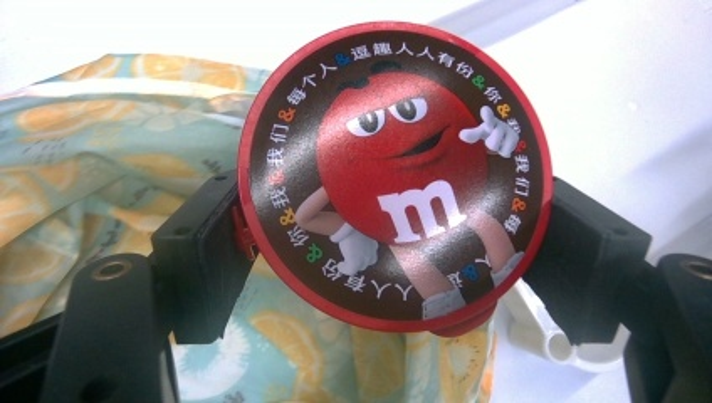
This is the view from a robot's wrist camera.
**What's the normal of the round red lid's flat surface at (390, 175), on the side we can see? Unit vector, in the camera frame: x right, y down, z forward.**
(0.10, -0.17, -0.98)

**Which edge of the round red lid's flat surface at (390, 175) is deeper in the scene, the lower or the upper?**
upper

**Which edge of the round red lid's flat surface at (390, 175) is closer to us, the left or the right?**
left

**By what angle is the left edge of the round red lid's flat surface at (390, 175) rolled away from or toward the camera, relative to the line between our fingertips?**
6 degrees toward

